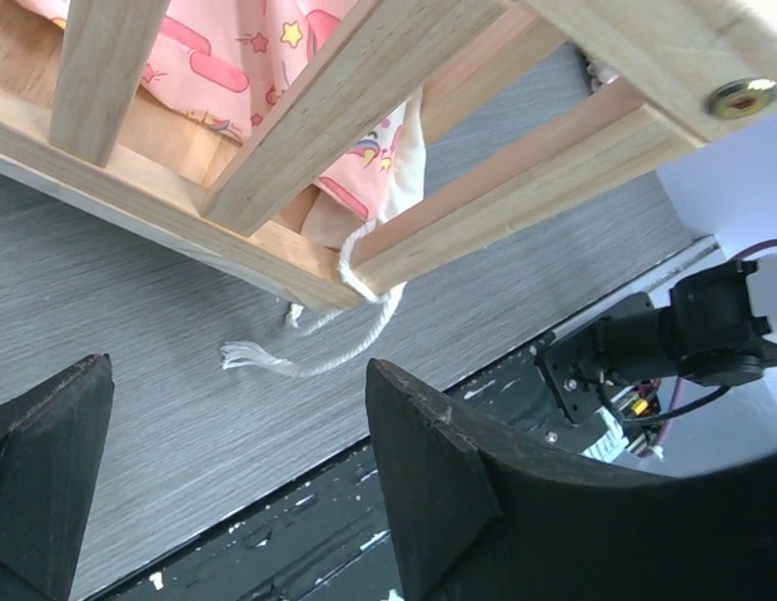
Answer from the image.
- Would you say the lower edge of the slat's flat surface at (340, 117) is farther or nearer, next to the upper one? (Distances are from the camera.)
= Farther.
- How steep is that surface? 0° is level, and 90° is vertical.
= 89°.
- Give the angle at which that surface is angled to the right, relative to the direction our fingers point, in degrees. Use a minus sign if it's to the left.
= -16
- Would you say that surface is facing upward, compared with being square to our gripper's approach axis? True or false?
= False.
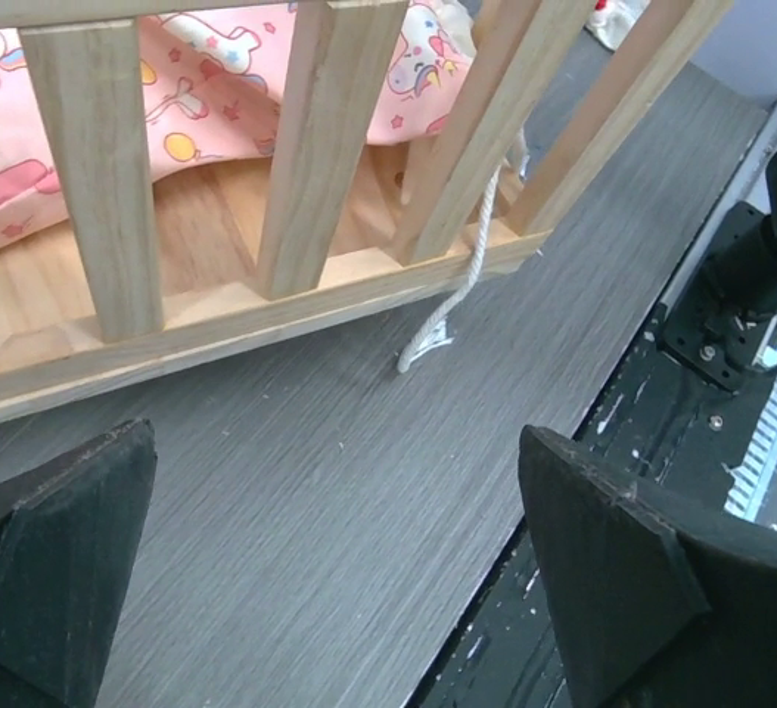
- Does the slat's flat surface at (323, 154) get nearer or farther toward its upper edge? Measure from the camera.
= Nearer.
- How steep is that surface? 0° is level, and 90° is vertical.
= 87°.
